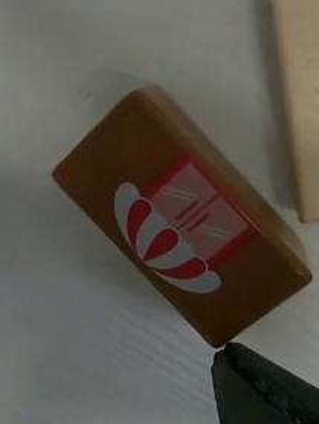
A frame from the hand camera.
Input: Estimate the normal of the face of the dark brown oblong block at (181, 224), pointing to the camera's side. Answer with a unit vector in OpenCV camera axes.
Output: (-0.17, 0.20, -0.97)
